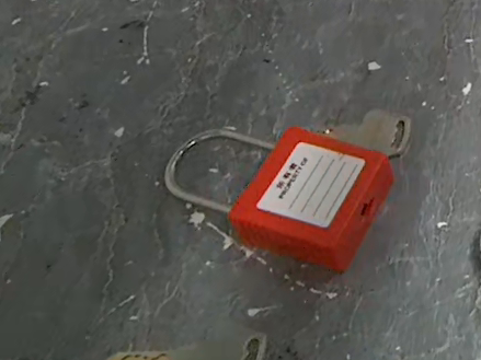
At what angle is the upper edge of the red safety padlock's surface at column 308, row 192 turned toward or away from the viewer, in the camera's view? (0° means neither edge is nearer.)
30 degrees away
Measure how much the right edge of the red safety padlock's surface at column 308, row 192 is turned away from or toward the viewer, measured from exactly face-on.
16 degrees toward
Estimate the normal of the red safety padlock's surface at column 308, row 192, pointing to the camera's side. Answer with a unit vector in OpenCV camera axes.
(-0.29, -0.50, -0.81)
